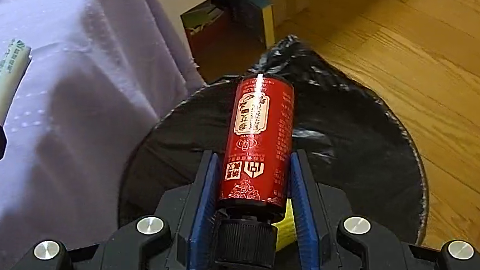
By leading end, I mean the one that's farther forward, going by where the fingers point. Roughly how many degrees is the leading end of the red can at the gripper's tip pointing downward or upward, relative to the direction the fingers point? 37 degrees up
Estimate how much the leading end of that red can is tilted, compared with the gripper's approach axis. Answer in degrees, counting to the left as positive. -8
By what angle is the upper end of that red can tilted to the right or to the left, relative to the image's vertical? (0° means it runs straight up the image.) 7 degrees right
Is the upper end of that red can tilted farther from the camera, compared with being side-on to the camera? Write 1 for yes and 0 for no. 1
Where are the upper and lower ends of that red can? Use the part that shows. x=268, y=75 and x=251, y=219
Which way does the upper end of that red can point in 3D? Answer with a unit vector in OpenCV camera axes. x=0.14, y=-0.87, z=0.47
